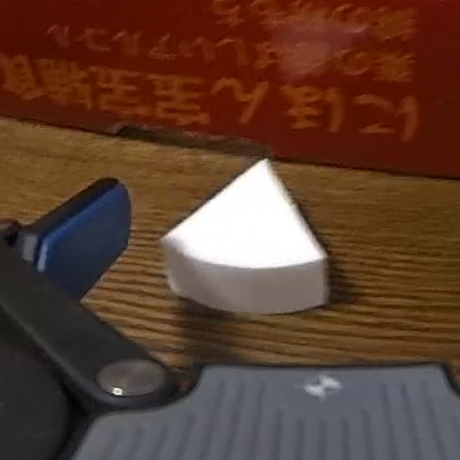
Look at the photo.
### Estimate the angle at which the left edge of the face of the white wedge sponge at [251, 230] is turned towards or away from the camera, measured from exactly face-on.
Away by 8°.

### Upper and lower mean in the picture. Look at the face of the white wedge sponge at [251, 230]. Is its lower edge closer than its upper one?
Yes.

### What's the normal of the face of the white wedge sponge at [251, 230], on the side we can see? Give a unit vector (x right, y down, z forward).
x=-0.12, y=-0.66, z=-0.75

